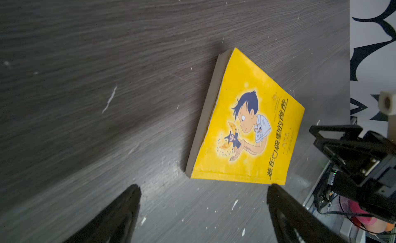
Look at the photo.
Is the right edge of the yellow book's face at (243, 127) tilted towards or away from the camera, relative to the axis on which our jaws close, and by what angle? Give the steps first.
Normal (right, down, forward): (0.50, 0.18, -0.85)
Line between the fingertips: (1.00, 0.00, -0.02)
Result: 32° away

